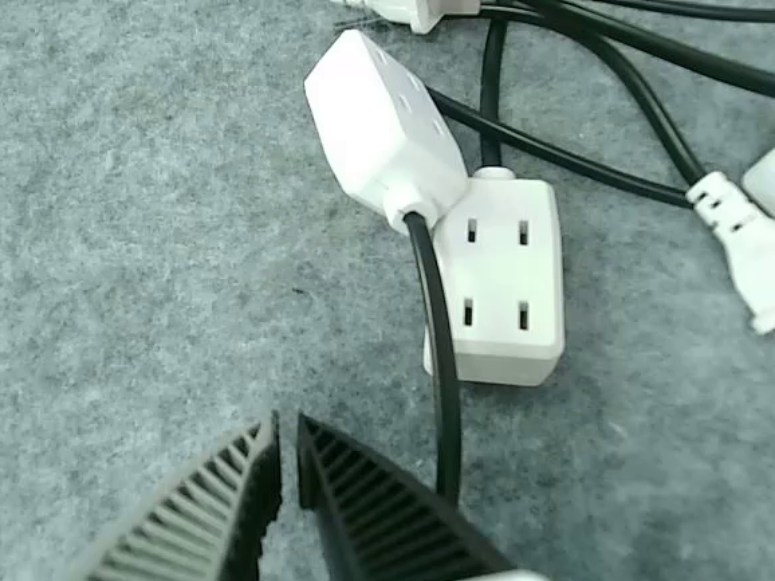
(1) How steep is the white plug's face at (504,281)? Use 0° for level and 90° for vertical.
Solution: 4 deg
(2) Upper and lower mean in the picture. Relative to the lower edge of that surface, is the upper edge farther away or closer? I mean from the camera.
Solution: Farther away
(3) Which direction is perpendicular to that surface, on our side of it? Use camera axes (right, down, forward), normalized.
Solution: x=-0.07, y=-0.38, z=-0.92
